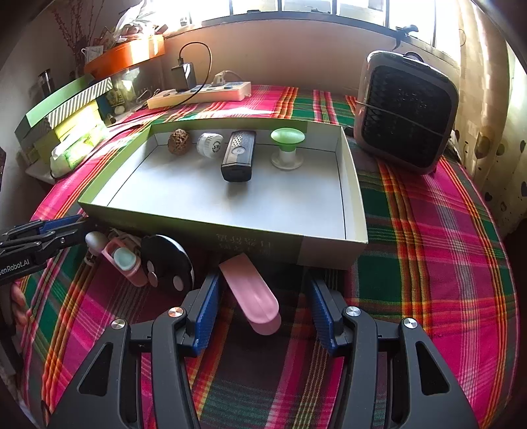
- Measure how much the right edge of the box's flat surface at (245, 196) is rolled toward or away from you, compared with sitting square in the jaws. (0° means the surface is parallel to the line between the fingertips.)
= toward by 2 degrees
